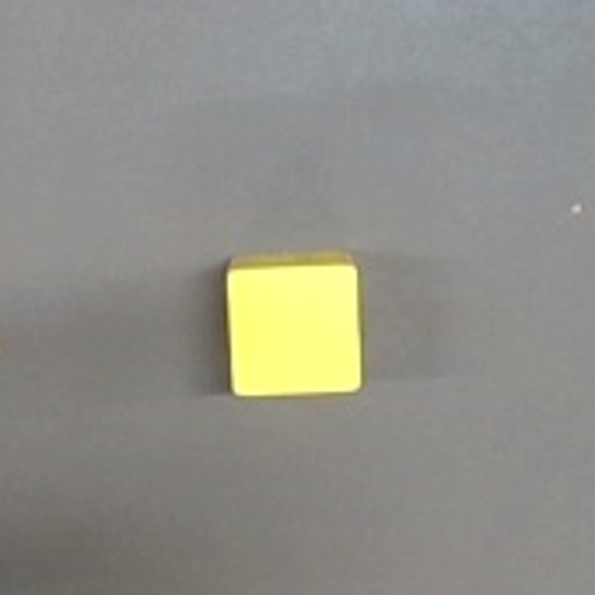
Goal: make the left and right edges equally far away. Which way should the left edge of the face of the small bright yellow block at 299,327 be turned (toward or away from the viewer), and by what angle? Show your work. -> Normal (right, down, forward): x=-0.05, y=0.11, z=-0.99
Result: Turn it 3° toward the viewer
